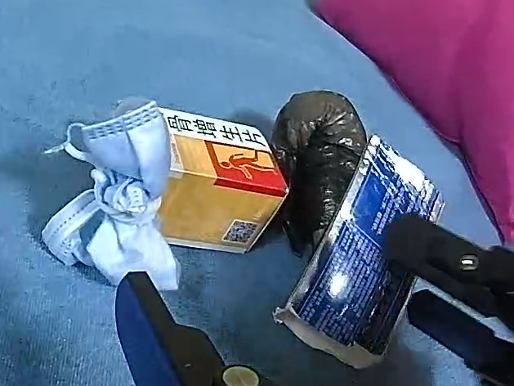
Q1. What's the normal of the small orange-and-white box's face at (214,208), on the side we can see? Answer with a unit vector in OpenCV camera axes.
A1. (0.30, 0.69, -0.66)

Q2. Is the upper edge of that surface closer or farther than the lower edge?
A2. Closer

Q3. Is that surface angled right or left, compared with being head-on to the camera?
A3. Right

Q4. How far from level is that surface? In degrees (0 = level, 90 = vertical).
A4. 85°

